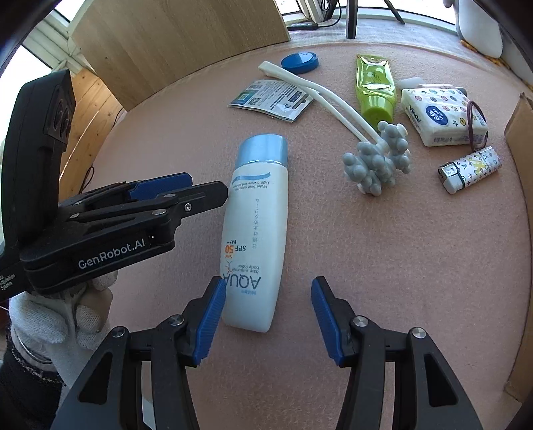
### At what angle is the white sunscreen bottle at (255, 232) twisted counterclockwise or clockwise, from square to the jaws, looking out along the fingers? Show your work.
Ends: upper (263, 133); lower (249, 331)
Axis, lower to upper (right, down, forward): [0.06, -0.96, 0.27]
Fingers: [0.00, -0.19, 0.98]
Result: Clockwise by 3°.

